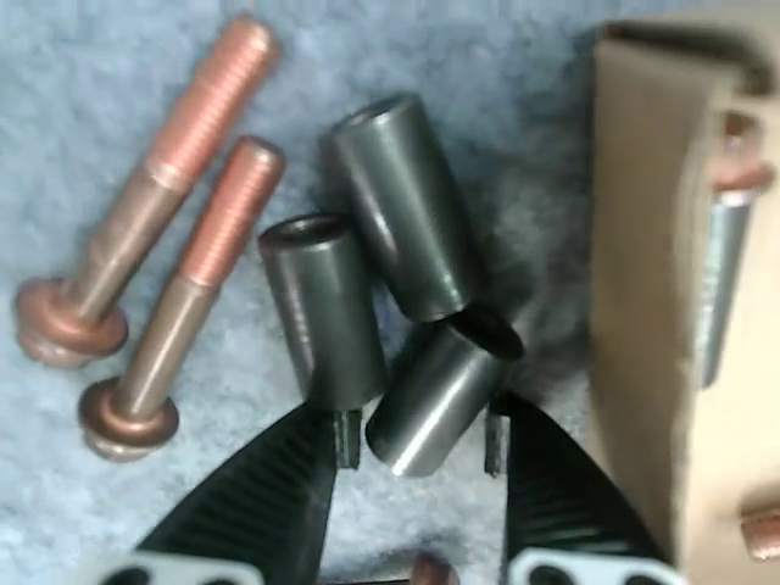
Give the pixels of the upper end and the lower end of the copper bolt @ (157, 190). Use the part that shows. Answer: (260, 23) and (48, 364)
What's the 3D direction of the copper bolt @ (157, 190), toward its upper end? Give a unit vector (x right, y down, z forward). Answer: [0.62, -0.67, -0.40]
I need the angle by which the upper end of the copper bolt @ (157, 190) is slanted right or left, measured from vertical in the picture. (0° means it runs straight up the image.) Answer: 32 degrees right.
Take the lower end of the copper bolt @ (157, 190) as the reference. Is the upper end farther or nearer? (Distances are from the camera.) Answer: Nearer.
